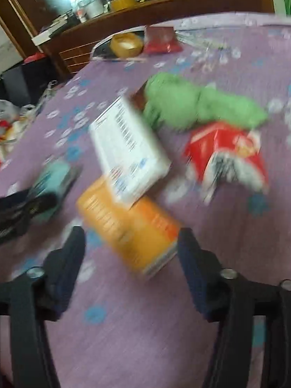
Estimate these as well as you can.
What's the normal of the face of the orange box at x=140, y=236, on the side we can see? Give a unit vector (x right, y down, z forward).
[-0.24, -0.37, -0.90]

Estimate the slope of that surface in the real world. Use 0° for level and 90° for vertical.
11 deg

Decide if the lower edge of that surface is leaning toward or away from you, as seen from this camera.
toward me

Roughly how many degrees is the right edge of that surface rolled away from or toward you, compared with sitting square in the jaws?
toward me by 18 deg

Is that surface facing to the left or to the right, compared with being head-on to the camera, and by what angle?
to the left by 15 deg

